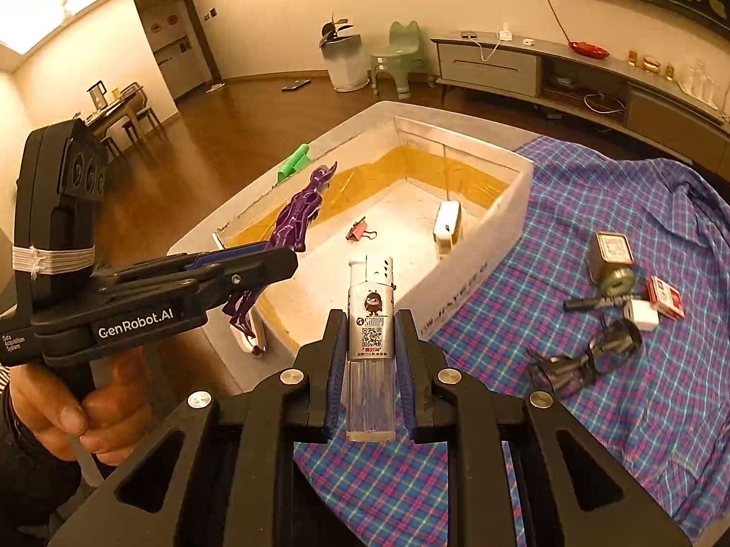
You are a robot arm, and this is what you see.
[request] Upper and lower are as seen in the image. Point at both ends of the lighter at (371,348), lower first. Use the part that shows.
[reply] (369,441) and (371,254)
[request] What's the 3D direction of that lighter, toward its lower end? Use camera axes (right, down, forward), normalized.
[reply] [-0.02, 0.92, -0.39]
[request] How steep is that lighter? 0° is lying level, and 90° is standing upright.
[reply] 14 degrees
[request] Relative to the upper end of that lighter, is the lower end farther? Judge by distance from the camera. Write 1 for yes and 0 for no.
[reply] 0
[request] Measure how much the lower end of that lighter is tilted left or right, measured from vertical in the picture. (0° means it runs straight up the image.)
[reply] left by 1 degree
